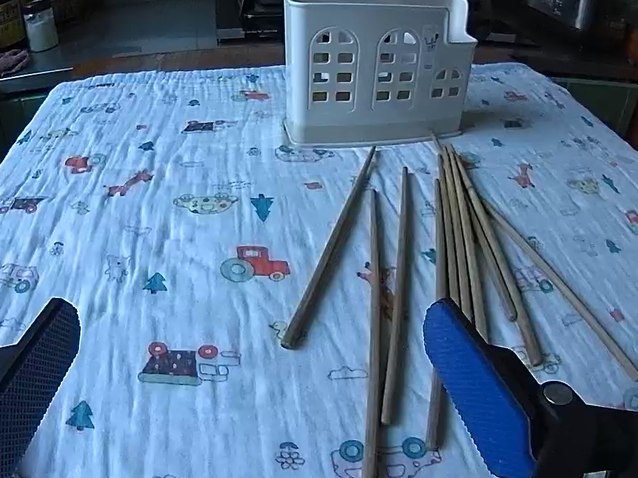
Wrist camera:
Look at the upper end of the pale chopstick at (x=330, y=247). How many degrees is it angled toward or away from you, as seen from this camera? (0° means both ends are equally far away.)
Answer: away from me by 49 deg
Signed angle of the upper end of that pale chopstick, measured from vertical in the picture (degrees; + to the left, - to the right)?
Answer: -24
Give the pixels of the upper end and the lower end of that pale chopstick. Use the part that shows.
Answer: (x=374, y=146) and (x=283, y=346)
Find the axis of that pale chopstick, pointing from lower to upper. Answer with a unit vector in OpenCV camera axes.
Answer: [0.31, -0.63, 0.71]
